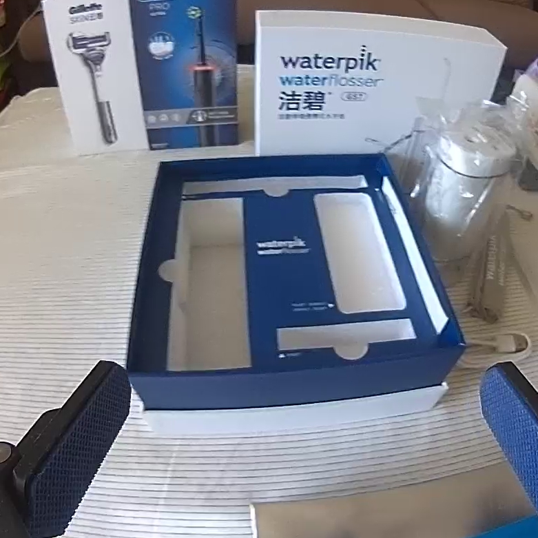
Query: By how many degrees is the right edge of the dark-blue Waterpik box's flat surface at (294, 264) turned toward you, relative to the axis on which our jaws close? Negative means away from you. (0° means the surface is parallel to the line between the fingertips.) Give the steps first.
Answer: Normal (right, down, forward): (-0.01, -0.63, -0.77)
Line between the fingertips: (1.00, 0.01, -0.07)
Result: -2
